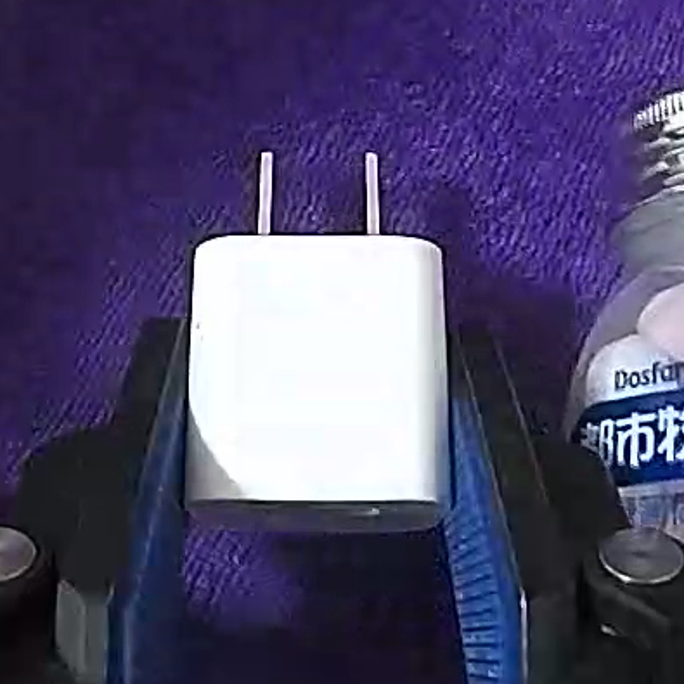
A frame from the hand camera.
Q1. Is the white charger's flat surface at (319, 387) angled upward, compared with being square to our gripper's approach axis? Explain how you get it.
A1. Normal (right, down, forward): x=-0.01, y=-0.26, z=-0.96
Fingers: x=-0.02, y=-0.48, z=0.87
Result: Yes.

